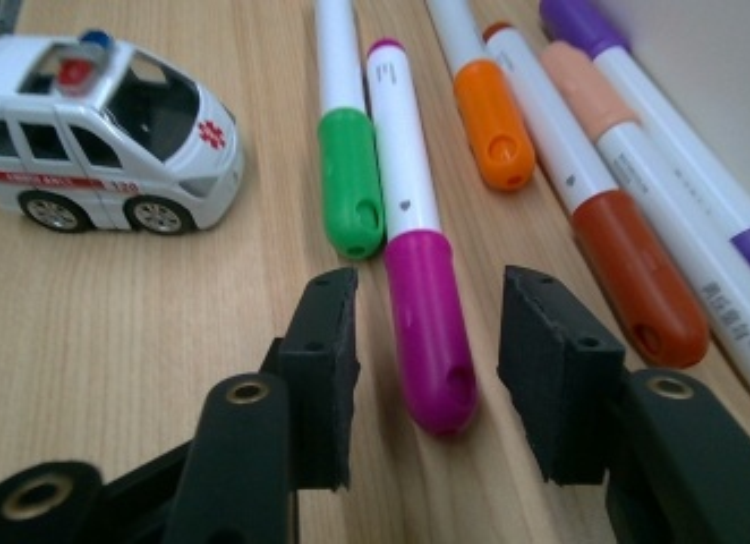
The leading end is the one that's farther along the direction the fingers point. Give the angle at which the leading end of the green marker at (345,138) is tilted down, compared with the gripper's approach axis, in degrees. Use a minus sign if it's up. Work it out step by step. Ends: upper (334,0); lower (354,260)
Axis, lower to upper (right, down, forward): (-0.09, -0.84, 0.53)
Fingers: (0.02, -0.31, 0.95)
Result: -40
